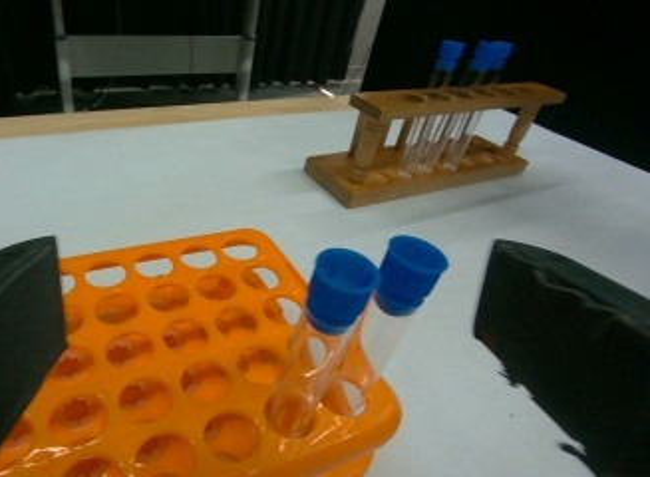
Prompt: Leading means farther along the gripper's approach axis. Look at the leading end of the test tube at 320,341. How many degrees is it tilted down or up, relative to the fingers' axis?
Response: down by 69 degrees

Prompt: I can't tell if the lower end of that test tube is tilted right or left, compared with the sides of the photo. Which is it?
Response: left

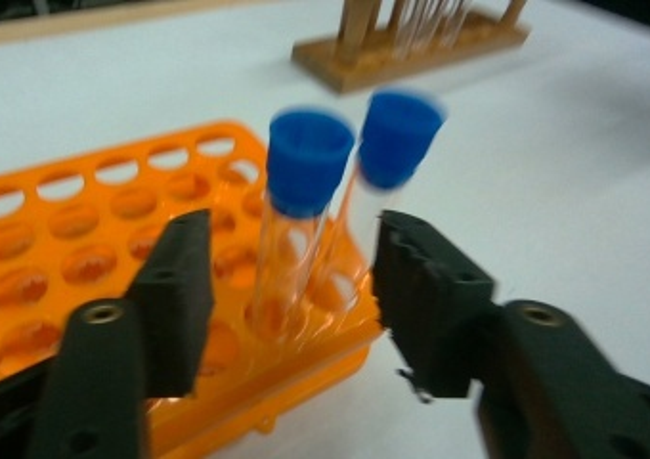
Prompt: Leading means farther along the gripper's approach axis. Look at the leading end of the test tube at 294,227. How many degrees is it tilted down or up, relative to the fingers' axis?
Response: down by 58 degrees

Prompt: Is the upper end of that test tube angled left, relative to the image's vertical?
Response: no

